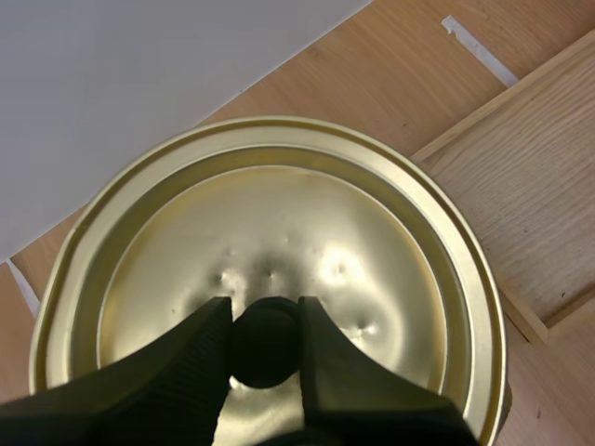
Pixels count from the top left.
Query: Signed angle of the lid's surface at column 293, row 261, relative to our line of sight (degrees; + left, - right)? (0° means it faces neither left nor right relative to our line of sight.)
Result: 5
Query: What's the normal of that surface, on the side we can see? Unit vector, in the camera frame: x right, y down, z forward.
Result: [-0.07, -0.12, -0.99]
